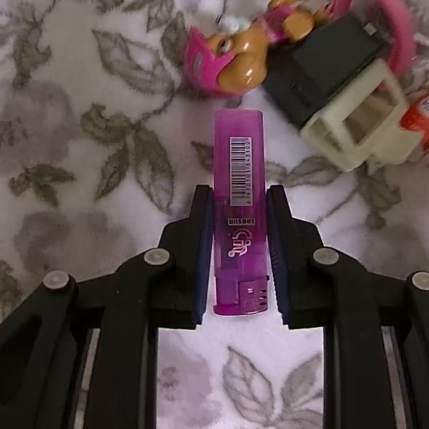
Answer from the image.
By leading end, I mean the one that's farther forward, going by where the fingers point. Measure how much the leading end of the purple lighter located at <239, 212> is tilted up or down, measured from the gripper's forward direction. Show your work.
Ends: upper <235, 108>; lower <244, 314>
Axis, lower to upper (right, down, forward): x=-0.03, y=-1.00, z=-0.01
Fingers: x=0.05, y=-0.55, z=0.83
Result: Up by 57 deg
